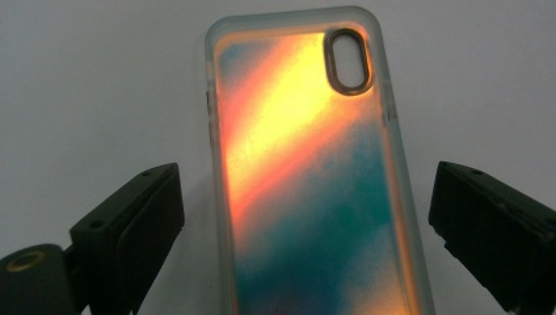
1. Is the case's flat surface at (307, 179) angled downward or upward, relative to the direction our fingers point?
up
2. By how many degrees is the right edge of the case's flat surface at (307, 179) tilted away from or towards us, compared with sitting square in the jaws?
1 degree away
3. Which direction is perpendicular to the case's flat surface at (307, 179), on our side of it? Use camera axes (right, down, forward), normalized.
(0.02, -0.18, -0.98)
